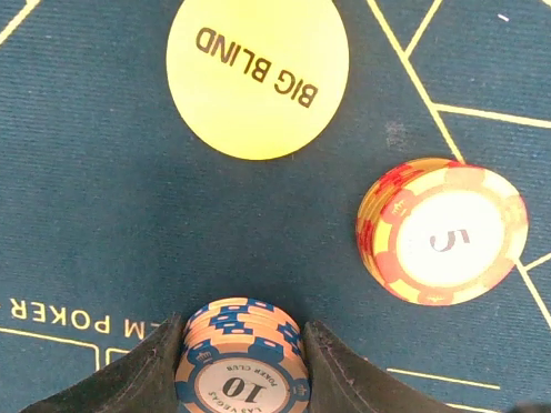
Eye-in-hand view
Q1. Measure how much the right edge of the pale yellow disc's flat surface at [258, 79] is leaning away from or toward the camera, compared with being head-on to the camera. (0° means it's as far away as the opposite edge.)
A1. 3 deg toward

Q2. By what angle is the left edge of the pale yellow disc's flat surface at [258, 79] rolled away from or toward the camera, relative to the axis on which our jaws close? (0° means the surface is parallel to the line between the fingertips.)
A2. 5 deg away

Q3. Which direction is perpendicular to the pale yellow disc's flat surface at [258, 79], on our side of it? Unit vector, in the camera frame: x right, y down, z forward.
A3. (-0.02, 0.29, -0.96)

